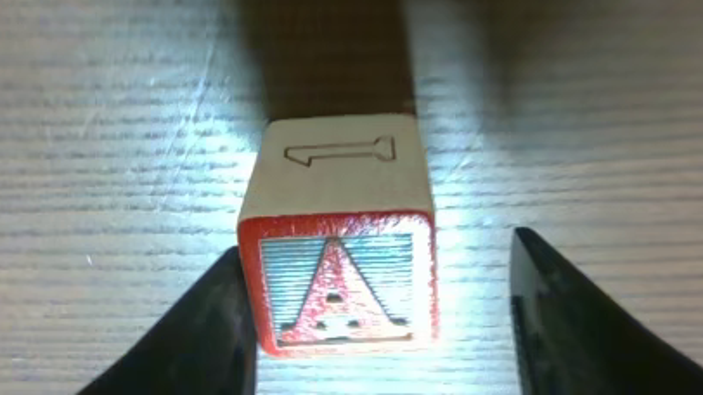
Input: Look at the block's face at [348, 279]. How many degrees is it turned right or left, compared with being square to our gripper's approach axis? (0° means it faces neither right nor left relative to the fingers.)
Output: 2 degrees right.
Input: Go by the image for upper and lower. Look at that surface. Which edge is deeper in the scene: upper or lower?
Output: Lower.
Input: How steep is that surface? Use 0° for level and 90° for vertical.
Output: 6 degrees.
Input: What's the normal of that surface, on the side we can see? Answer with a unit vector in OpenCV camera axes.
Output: x=0.00, y=0.49, z=-0.87
